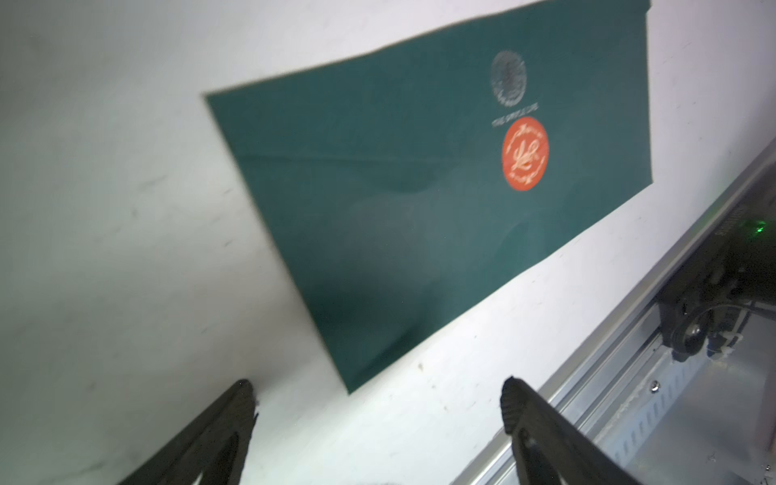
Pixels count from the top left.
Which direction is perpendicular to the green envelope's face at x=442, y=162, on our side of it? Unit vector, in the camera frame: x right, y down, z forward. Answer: [0.41, 0.19, -0.89]
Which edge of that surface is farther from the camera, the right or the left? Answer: Right.
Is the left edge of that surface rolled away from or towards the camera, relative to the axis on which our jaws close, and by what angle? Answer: Towards by 23°.
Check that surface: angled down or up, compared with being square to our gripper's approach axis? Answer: Up.
